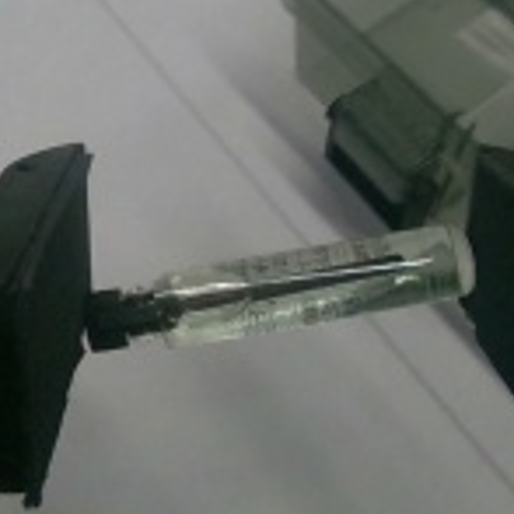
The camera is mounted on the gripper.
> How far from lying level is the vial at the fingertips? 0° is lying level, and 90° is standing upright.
4°
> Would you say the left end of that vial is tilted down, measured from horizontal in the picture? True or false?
True
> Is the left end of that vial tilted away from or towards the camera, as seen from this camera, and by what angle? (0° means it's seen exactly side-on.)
Towards by 7°
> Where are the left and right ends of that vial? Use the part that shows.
[90, 329] and [472, 257]
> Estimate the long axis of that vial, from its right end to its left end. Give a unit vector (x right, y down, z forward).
(-0.98, 0.18, -0.10)
